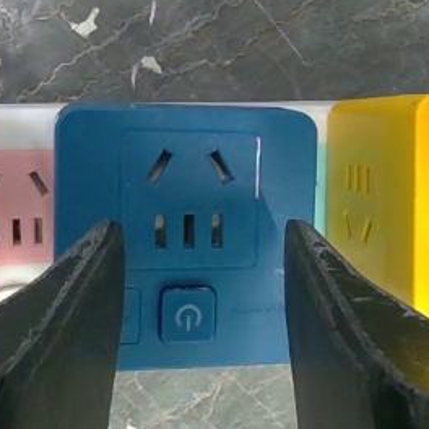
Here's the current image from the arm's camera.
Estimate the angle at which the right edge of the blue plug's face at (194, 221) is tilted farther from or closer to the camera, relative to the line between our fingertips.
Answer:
farther by 11°
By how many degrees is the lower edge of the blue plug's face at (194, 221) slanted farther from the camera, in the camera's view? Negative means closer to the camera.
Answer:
10
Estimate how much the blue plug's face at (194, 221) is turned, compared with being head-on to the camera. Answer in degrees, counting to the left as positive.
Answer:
-10
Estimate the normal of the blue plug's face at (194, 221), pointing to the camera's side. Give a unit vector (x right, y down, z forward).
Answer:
[0.20, 0.15, -0.97]
